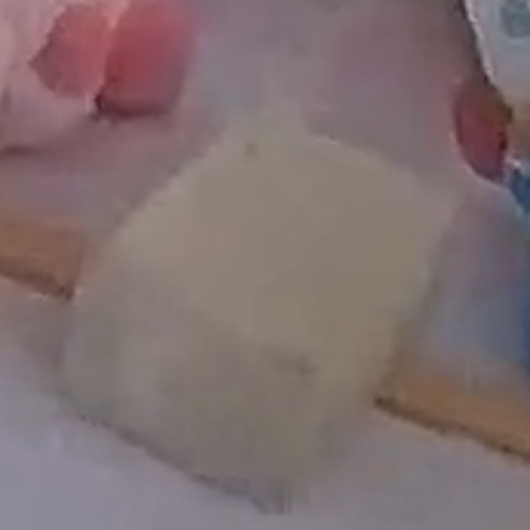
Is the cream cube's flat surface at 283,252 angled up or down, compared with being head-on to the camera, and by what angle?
up by 47°

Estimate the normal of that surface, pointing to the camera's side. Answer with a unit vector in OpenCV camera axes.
[0.21, -0.71, -0.67]

